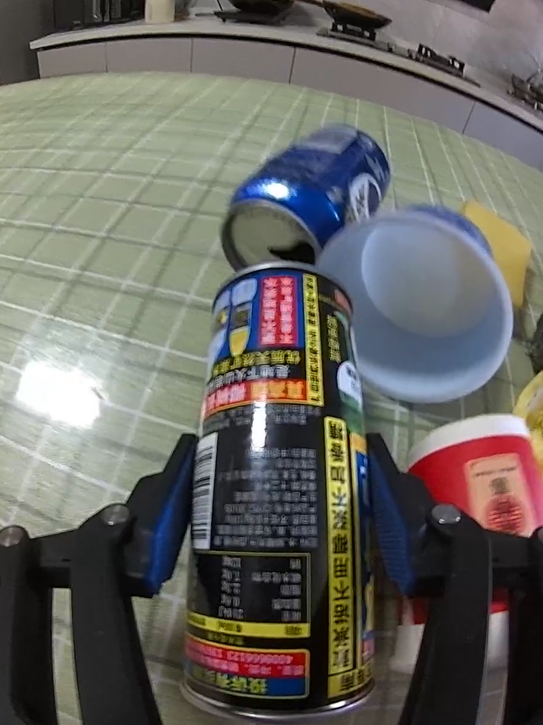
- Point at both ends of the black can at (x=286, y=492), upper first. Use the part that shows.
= (x=287, y=261) and (x=282, y=717)
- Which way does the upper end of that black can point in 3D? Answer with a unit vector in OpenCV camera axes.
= x=0.02, y=-0.87, z=0.49
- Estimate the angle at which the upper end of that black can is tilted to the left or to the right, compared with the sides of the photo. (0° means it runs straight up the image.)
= Right by 1 degree.
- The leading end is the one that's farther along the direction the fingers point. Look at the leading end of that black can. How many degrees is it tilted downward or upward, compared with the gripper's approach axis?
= Up by 43 degrees.
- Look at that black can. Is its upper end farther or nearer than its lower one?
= Farther.
